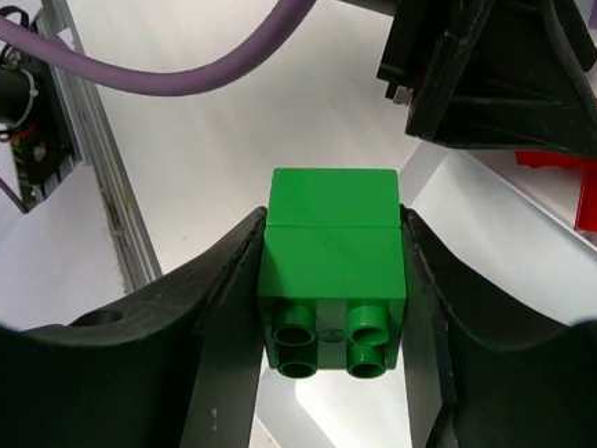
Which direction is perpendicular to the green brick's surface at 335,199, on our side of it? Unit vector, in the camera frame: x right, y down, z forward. [-0.09, -0.55, -0.83]
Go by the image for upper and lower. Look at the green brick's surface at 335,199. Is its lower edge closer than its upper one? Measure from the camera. yes
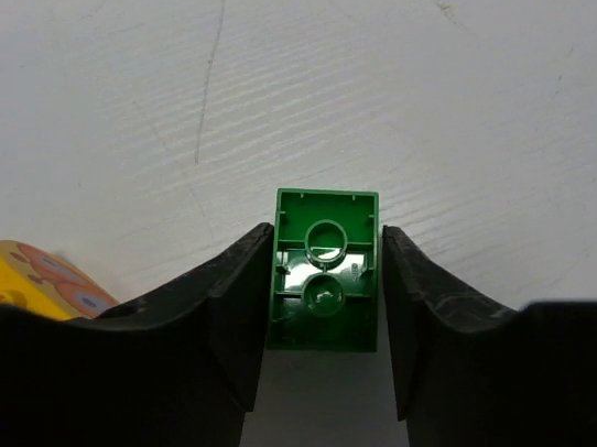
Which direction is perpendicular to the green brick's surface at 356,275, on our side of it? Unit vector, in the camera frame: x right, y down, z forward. [-0.05, -0.18, -0.98]
